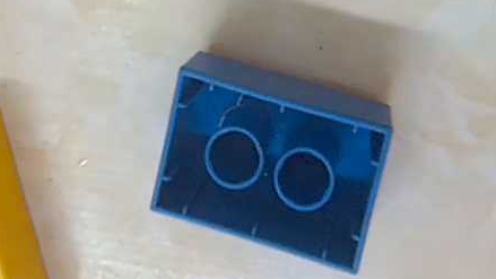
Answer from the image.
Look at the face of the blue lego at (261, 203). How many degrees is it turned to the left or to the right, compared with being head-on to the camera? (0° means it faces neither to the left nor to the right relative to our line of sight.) 6° to the left
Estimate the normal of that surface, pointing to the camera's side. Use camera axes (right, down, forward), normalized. [-0.12, 0.04, -0.99]
